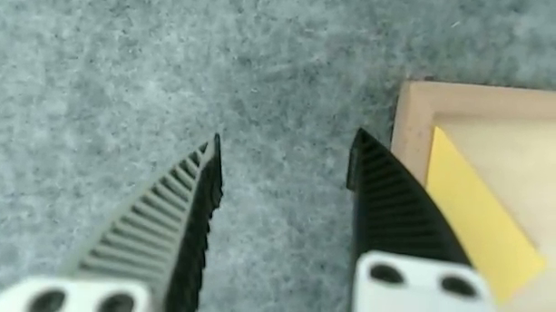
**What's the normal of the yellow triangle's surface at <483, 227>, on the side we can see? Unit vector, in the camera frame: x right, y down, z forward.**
(0.08, 0.34, -0.94)

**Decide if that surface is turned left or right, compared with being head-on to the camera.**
right

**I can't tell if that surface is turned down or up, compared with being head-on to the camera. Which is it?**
down

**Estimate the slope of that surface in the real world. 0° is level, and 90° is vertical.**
2°

